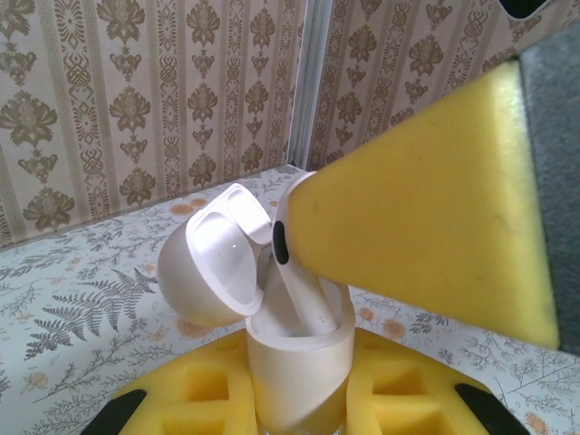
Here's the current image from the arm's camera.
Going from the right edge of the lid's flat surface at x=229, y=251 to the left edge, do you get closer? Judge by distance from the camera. Yes
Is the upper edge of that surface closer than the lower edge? No
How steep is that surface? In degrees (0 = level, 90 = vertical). 47 degrees
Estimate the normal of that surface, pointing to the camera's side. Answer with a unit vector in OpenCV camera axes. (0.81, -0.54, -0.23)
